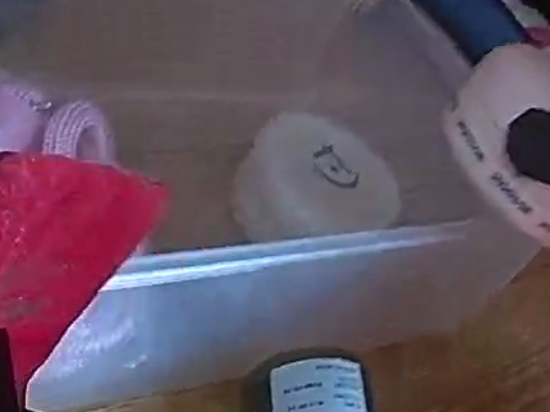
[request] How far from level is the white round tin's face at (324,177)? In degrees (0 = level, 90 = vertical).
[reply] 3 degrees.
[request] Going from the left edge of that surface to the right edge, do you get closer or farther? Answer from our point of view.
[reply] Farther.
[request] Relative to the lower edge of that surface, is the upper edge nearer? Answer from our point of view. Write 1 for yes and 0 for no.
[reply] 0
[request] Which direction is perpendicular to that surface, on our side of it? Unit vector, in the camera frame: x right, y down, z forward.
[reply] (0.47, -0.63, -0.63)
